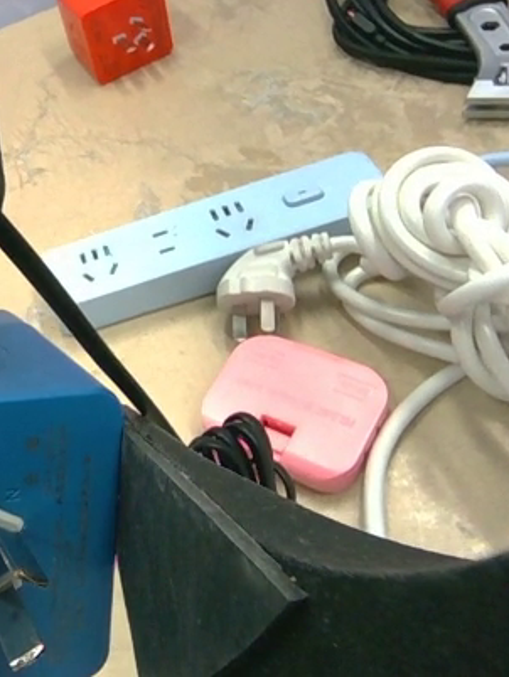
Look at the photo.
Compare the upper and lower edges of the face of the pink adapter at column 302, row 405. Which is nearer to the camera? lower
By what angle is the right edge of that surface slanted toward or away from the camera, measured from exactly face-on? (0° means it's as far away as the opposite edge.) toward by 1°
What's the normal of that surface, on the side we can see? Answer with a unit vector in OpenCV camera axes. (-0.07, -0.58, -0.81)
